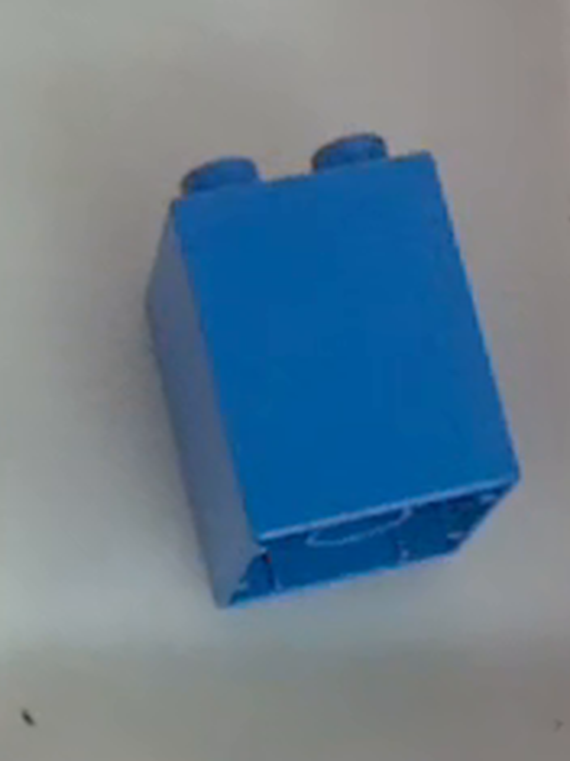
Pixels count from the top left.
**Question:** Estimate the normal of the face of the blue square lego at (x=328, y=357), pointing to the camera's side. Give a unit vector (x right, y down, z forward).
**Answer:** (0.12, -0.30, -0.95)

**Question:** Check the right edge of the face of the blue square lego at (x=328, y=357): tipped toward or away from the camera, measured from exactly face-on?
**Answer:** Away

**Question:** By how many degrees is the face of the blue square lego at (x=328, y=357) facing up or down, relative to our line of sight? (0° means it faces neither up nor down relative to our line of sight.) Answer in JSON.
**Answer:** {"direction": "up", "degrees": 18}

